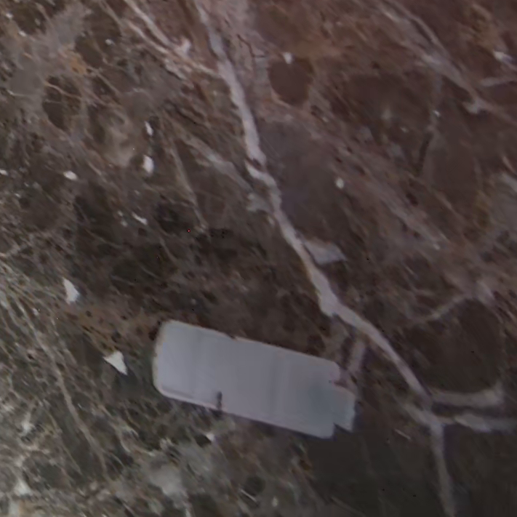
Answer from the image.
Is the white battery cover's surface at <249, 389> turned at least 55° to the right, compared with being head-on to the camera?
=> no
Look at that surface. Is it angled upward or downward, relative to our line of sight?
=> downward
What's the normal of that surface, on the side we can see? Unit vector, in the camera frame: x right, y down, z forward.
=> (0.56, 0.17, -0.81)
